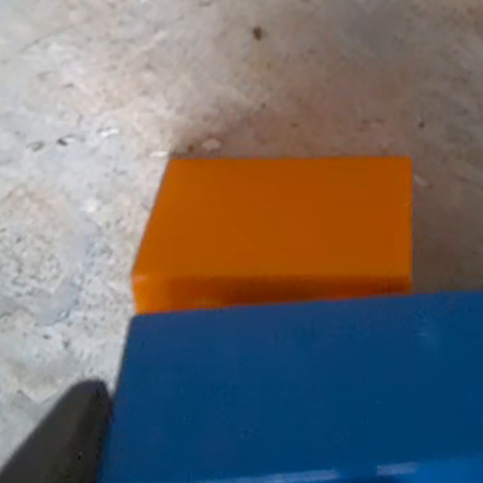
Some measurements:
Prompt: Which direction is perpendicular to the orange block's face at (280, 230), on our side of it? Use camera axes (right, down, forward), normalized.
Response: x=-0.08, y=-0.77, z=-0.63

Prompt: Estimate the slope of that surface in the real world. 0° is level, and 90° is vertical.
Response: 87°

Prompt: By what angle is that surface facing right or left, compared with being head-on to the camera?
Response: 6° left

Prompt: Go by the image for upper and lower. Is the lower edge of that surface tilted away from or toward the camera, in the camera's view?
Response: toward

